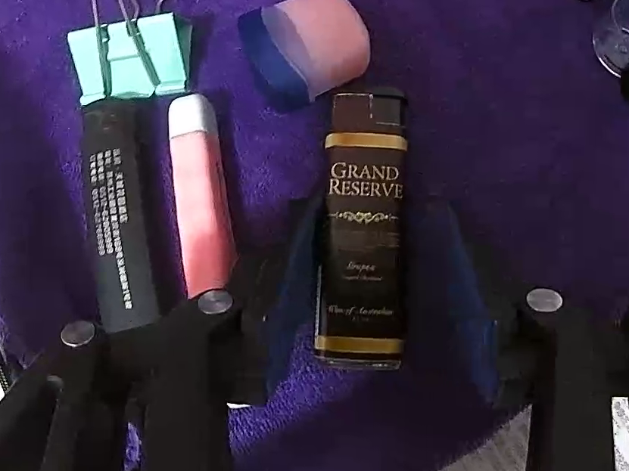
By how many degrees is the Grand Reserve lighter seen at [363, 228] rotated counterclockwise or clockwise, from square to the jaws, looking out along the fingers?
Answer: 2 degrees CW
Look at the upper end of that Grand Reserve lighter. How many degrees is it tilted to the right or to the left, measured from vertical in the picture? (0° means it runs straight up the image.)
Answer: 2 degrees right
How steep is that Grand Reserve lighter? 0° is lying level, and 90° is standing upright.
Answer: 0 degrees
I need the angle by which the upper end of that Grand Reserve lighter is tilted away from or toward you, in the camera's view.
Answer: 10 degrees away
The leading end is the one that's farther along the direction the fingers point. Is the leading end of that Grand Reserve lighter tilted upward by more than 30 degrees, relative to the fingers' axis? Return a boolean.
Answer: True
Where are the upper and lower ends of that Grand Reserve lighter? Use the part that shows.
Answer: [369, 87] and [358, 367]
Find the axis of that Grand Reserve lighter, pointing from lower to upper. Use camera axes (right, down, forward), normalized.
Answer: x=0.07, y=-0.99, z=0.14
